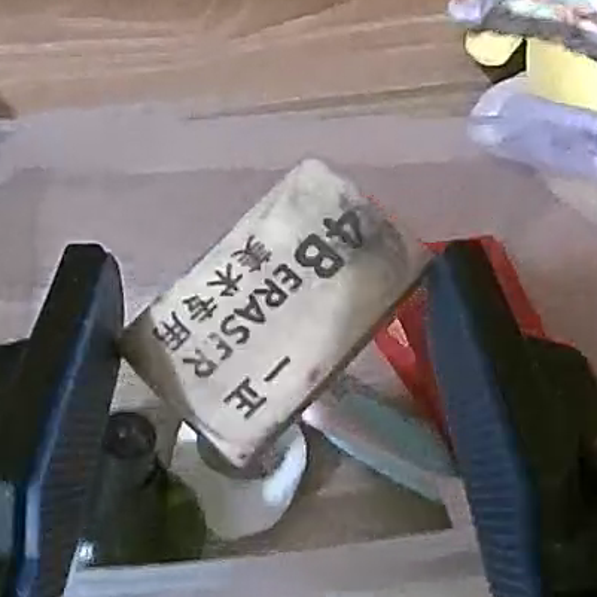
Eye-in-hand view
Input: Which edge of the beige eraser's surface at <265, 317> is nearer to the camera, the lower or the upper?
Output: Lower
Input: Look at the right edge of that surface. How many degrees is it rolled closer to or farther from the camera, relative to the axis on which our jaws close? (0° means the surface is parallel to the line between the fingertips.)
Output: Closer by 4 deg
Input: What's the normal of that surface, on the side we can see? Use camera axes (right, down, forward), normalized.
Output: x=-0.04, y=-0.36, z=-0.93
